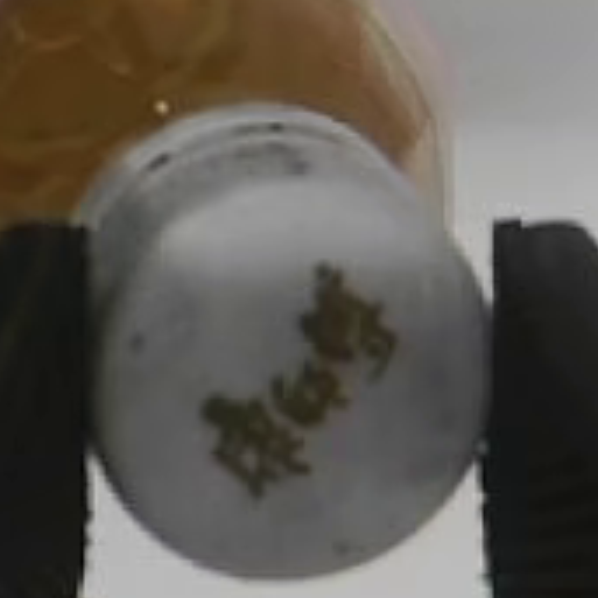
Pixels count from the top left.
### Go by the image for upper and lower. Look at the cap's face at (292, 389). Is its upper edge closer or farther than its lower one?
Closer

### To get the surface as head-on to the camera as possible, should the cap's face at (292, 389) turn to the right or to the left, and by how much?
Turn it 4° to the left

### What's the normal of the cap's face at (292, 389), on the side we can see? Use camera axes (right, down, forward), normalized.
x=0.07, y=0.24, z=-0.97

